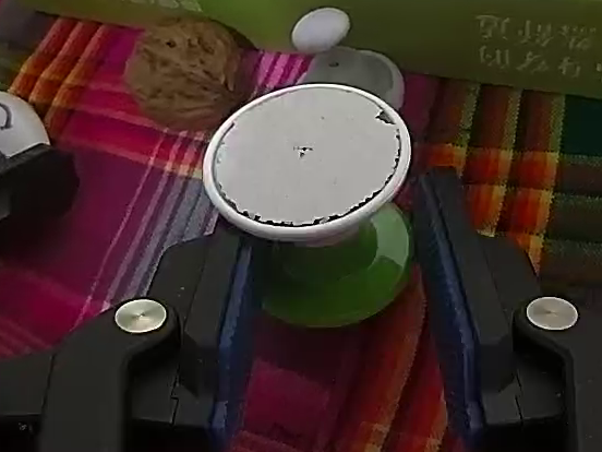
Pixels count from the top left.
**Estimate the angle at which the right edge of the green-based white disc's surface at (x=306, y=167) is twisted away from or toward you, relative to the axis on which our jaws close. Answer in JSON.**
{"direction": "toward", "degrees": 9}

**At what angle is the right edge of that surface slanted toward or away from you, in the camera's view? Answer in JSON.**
{"direction": "toward", "degrees": 13}

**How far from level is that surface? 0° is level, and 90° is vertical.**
10°

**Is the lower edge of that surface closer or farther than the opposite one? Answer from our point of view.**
closer

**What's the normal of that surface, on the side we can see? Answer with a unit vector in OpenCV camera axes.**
x=-0.19, y=-0.53, z=-0.82

